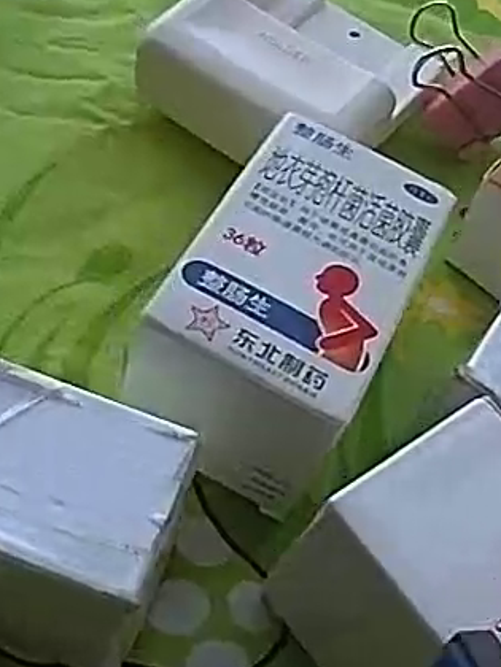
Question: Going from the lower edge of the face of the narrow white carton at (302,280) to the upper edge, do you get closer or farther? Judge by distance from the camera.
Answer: farther

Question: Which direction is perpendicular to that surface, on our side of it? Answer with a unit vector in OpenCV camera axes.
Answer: (0.22, -0.56, -0.80)

